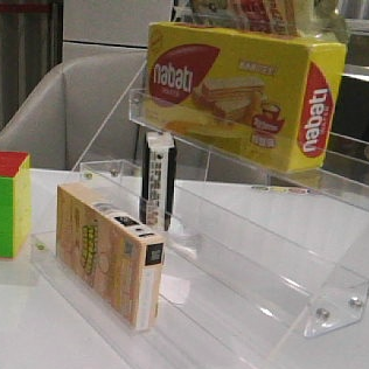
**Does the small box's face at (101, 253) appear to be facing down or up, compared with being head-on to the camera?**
down

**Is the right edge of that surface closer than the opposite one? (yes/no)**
yes

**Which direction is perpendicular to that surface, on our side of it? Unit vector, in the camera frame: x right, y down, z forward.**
[-0.79, 0.10, -0.60]

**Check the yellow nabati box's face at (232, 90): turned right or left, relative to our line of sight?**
left

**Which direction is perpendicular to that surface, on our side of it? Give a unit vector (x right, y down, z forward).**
[-0.77, 0.17, -0.61]

